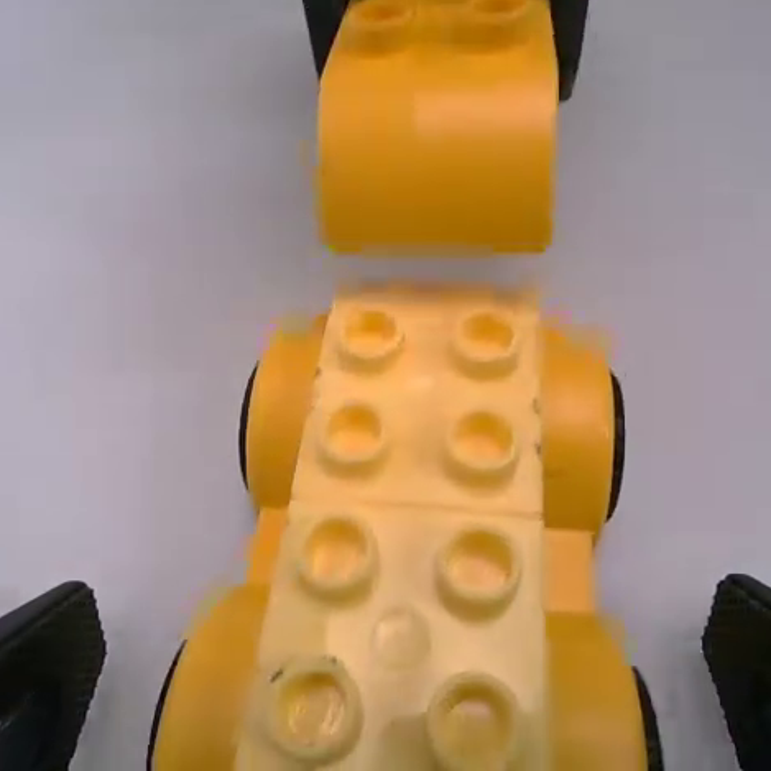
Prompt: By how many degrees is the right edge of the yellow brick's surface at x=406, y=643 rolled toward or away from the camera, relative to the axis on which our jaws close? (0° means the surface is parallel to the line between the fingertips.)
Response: toward by 3°

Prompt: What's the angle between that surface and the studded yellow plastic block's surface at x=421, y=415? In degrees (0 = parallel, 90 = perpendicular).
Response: 1°

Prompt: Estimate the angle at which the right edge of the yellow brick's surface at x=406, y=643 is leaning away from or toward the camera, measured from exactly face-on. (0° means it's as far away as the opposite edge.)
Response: toward by 3°

